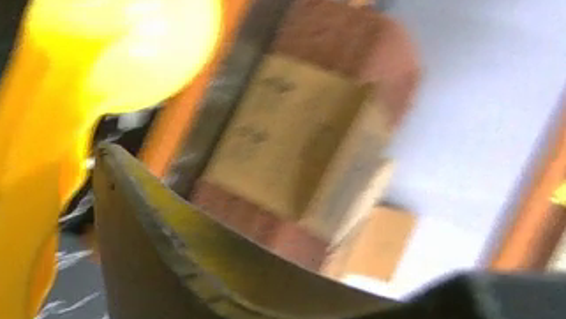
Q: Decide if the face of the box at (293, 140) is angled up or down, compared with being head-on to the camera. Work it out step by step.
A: Normal (right, down, forward): [-0.33, -0.20, -0.92]
Result: Up
